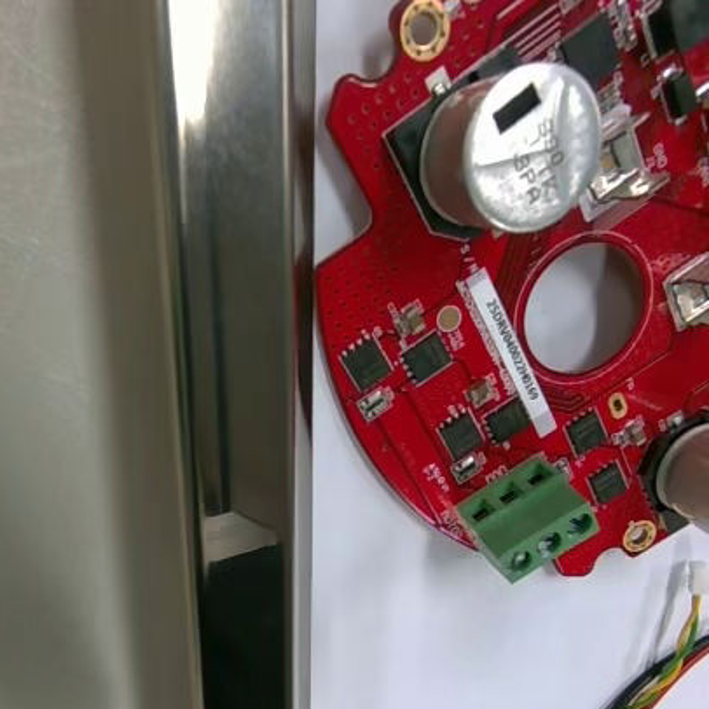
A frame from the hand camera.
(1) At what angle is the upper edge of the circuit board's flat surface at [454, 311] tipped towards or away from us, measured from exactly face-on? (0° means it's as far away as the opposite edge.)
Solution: 5 degrees towards.
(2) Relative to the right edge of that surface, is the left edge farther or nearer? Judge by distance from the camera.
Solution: Nearer.
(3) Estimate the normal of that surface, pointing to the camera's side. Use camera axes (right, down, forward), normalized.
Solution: x=0.31, y=0.12, z=-0.94
